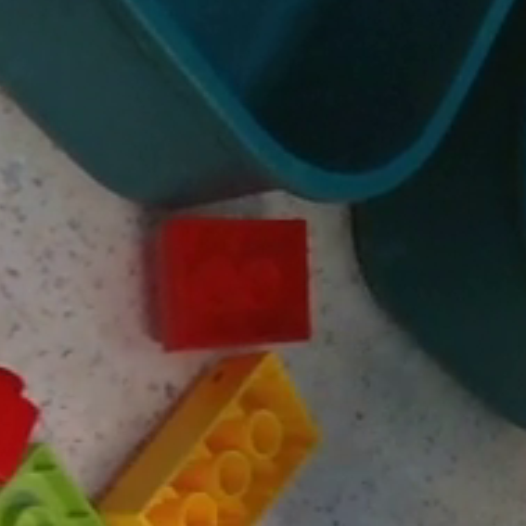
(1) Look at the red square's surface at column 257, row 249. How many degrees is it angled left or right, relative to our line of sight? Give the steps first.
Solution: Normal (right, down, forward): (0.71, -0.09, -0.70)
Result: 45° right
